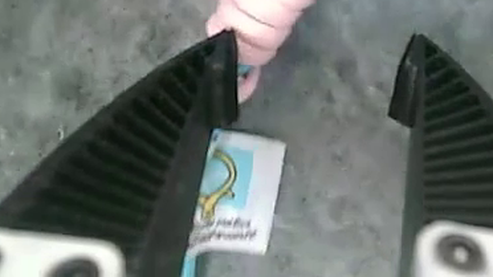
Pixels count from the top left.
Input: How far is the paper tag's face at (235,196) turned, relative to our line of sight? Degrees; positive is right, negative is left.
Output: 1
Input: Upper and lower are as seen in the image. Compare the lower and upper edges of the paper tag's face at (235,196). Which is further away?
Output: Lower.
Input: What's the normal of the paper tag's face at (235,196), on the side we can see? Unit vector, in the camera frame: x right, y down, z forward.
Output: (0.03, 0.46, -0.89)
